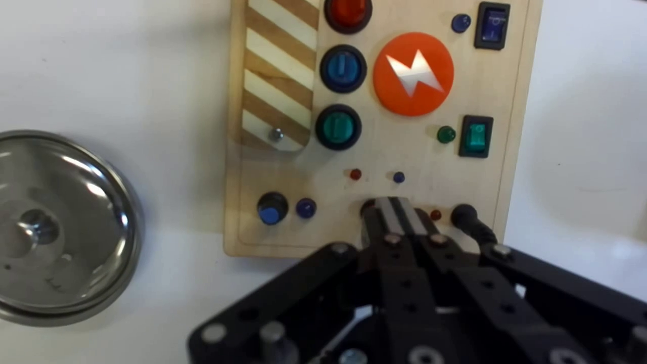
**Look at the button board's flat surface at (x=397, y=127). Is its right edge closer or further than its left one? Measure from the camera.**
Further.

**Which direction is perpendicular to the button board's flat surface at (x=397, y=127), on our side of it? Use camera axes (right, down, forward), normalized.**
x=0.09, y=0.23, z=-0.97

